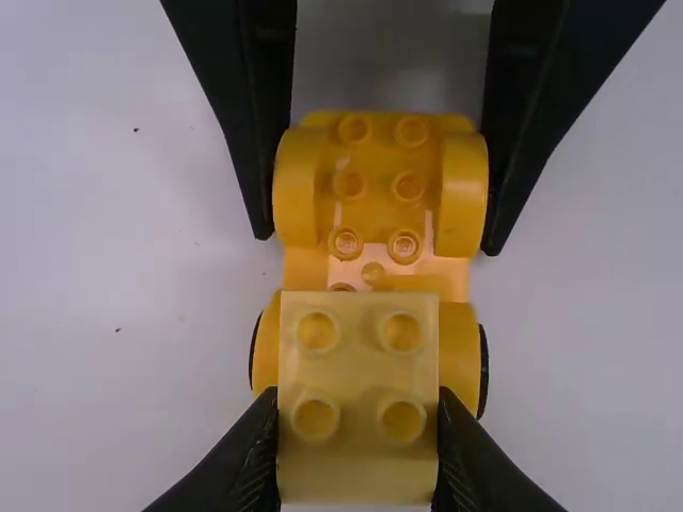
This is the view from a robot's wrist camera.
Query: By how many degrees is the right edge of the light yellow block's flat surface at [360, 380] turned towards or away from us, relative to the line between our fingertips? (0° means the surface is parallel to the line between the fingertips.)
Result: 2 degrees towards us
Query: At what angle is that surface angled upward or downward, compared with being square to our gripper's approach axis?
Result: 34 degrees upward
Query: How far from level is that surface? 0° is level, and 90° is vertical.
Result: 3 degrees
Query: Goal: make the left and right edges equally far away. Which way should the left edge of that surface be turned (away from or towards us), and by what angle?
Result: Turn it 1 degree towards us
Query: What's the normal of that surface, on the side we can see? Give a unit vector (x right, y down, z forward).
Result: [-0.06, -0.14, -0.99]
